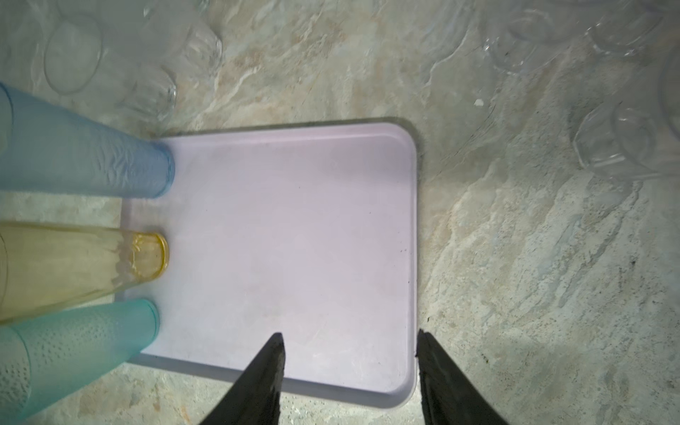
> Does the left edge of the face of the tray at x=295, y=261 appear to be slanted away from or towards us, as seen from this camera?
Away
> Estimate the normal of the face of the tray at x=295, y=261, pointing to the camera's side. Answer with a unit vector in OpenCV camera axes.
x=-0.24, y=-0.06, z=-0.97
